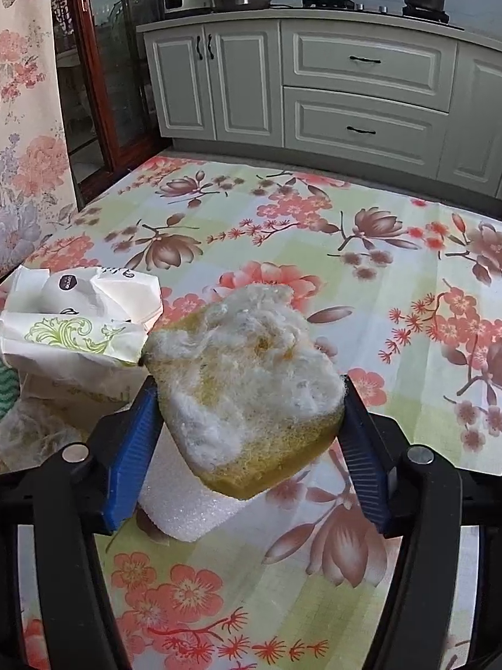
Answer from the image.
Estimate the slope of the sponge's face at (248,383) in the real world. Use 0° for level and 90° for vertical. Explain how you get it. Normal (right, down, forward): x=-0.09, y=-0.52, z=-0.85
Up: x=-0.07, y=-0.61, z=-0.79
Result: 7°
